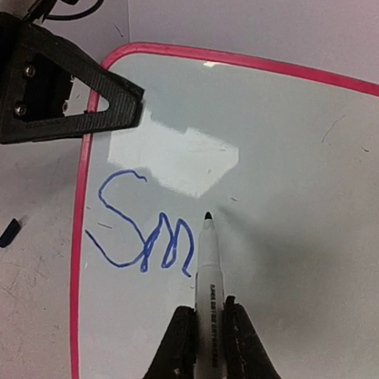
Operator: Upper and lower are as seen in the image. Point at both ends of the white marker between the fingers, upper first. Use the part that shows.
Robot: [207, 213] and [210, 378]
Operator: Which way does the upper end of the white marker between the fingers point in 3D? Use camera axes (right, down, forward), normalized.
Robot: [0.05, -0.43, 0.90]
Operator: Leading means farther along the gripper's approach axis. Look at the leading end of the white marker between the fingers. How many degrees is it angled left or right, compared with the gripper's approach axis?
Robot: 0°.
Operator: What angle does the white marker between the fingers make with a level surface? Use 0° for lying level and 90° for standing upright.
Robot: 20°.
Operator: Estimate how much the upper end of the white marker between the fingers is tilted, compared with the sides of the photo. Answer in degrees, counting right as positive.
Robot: -1
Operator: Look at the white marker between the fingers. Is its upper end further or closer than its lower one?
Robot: Further.
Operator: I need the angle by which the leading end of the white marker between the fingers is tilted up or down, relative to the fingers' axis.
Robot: Down by 6°.
